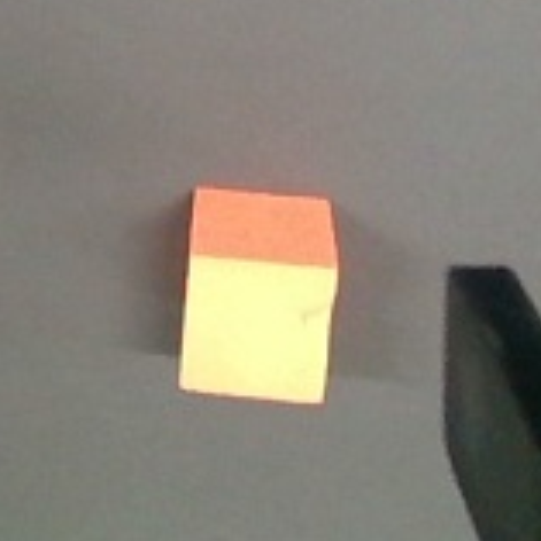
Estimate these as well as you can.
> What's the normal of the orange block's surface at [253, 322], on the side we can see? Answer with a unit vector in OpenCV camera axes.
[0.05, 0.47, -0.88]
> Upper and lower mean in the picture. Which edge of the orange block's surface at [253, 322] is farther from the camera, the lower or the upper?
The lower edge
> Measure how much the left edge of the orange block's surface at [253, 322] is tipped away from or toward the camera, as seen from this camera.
2 deg toward the camera
